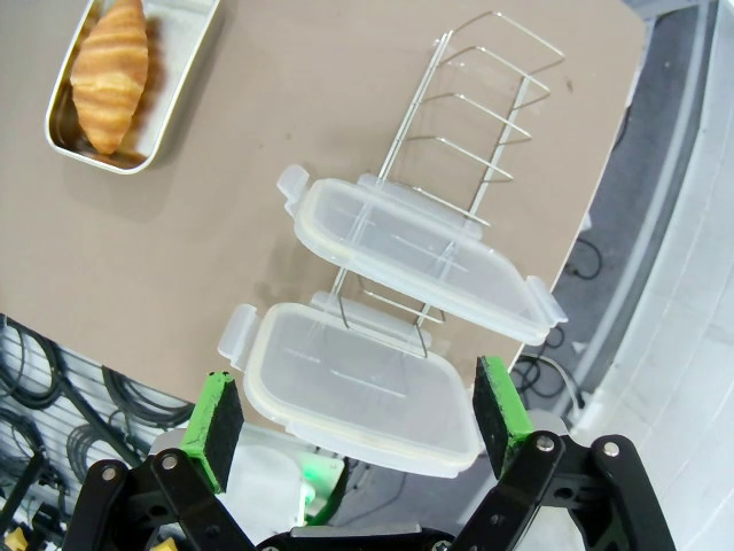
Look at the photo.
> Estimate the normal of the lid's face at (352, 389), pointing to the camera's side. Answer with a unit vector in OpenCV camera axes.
x=0.40, y=-0.83, z=-0.38
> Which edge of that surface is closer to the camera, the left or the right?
Left
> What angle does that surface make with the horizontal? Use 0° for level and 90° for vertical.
77 degrees
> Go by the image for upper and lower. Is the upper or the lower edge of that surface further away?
Upper
